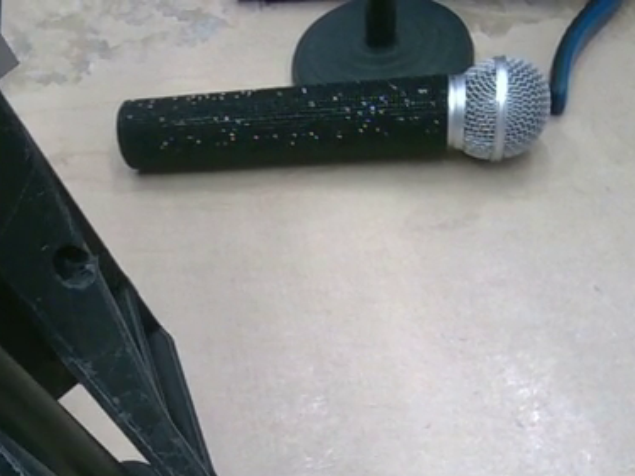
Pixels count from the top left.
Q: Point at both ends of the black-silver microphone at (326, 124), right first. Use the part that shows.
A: (548, 109) and (117, 139)
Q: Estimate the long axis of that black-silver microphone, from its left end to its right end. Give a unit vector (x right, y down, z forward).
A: [0.99, -0.02, -0.15]
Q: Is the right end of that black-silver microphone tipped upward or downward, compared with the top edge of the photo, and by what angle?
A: Upward by 4 degrees
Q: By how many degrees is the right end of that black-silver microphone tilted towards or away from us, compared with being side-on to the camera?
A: Towards us by 9 degrees
